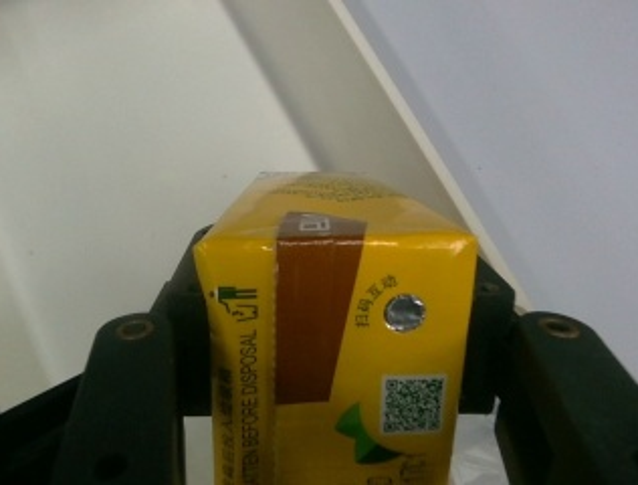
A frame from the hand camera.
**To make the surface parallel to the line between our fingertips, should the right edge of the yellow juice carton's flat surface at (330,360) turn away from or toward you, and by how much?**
turn it away from me by 1°

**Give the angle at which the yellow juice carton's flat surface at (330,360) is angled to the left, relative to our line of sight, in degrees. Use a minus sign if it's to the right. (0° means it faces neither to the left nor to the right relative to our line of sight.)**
-4

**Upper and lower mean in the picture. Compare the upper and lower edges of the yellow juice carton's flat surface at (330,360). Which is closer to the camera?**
the upper edge

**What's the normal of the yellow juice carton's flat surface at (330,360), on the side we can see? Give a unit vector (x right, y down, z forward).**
x=0.04, y=0.21, z=-0.98

